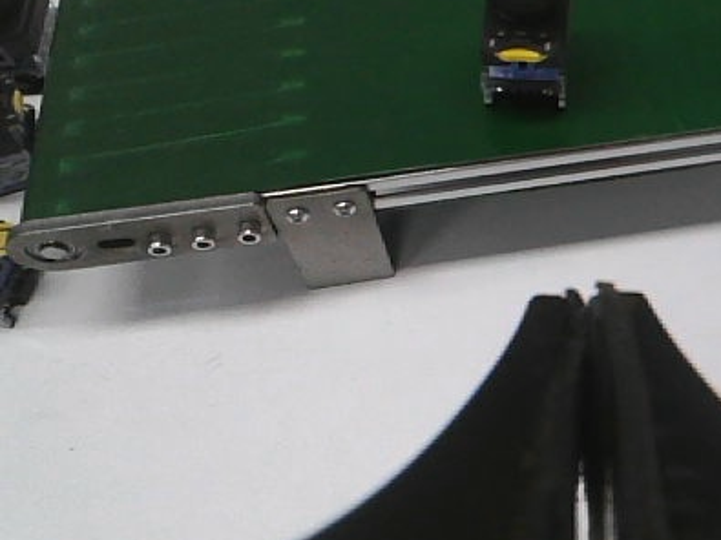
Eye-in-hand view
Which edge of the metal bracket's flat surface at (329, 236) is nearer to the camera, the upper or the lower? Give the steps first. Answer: Normal (right, down, forward): x=0.05, y=0.89, z=-0.45
Result: The upper edge.
